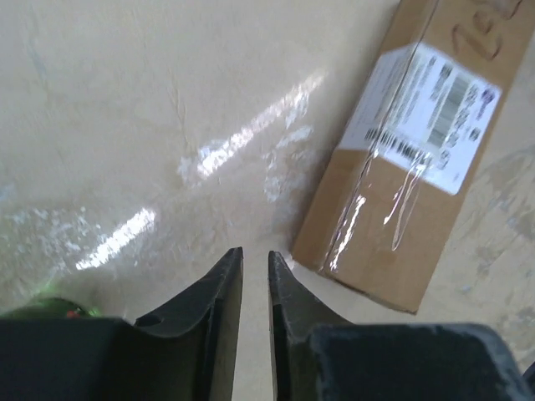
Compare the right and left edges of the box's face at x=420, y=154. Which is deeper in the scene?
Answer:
Right
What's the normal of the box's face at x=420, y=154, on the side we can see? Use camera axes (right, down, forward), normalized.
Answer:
x=0.11, y=0.02, z=-0.99
